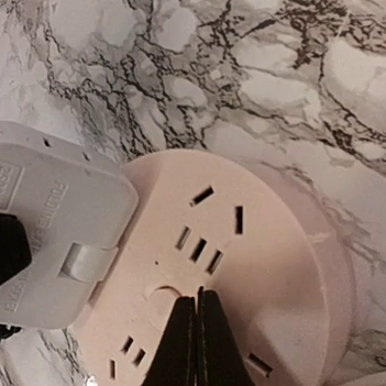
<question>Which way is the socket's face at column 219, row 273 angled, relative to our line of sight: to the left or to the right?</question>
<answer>left</answer>
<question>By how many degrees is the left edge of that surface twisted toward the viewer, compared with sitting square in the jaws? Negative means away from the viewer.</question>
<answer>-37</answer>
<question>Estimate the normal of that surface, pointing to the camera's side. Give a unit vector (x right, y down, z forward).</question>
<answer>[-0.59, -0.09, -0.80]</answer>
